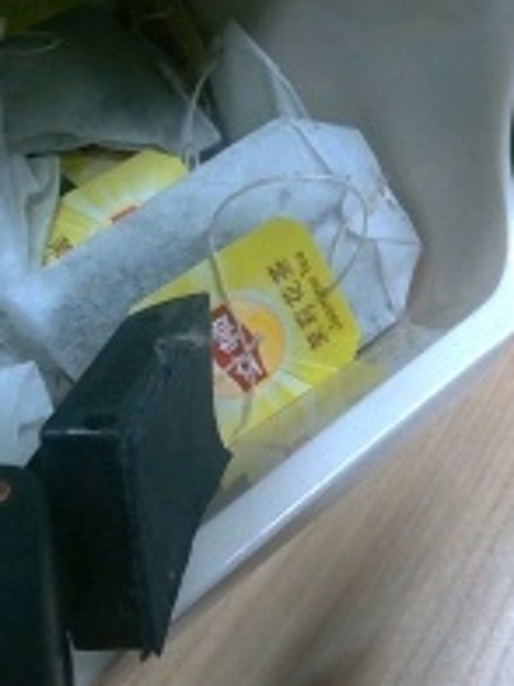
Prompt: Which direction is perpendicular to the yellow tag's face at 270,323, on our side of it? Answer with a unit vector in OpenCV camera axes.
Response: x=0.33, y=0.20, z=-0.92

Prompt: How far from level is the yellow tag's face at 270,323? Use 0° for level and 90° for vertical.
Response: 46 deg

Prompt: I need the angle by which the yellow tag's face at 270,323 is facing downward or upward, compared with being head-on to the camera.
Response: down by 11 deg

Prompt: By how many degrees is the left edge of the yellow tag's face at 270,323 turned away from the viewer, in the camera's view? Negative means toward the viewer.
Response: -21

